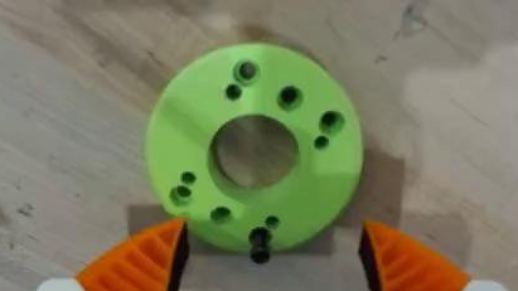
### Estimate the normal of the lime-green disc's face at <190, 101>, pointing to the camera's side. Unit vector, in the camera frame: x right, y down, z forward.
[-0.02, 0.26, -0.97]

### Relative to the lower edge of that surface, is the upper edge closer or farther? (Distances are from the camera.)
closer

